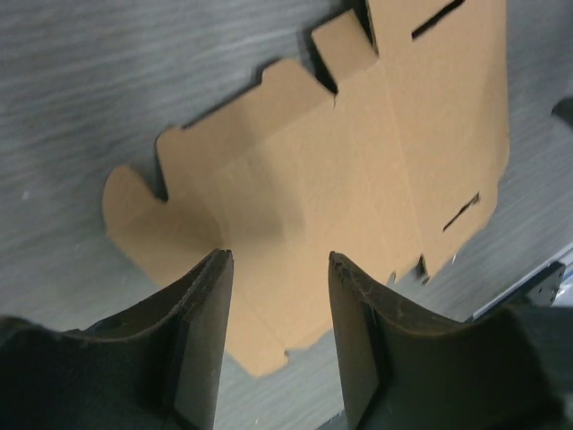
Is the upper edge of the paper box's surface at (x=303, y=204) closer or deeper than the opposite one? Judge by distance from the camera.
Closer
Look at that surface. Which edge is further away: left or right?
The right edge
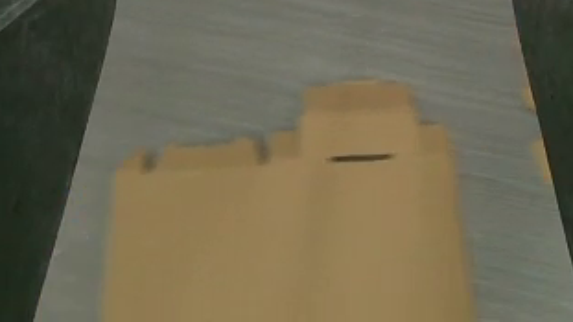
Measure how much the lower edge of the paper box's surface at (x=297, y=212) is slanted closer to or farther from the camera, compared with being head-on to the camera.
5° closer to the camera
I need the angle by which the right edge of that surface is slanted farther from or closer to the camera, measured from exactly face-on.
4° closer to the camera
